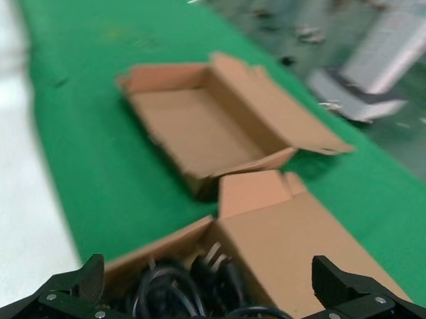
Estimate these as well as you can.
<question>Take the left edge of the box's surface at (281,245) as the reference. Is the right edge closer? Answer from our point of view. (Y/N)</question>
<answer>N</answer>
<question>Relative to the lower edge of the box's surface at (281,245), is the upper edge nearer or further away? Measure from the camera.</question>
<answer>further away</answer>
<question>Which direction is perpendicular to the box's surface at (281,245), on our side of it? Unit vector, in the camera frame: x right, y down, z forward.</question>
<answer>(0.51, -0.69, -0.51)</answer>
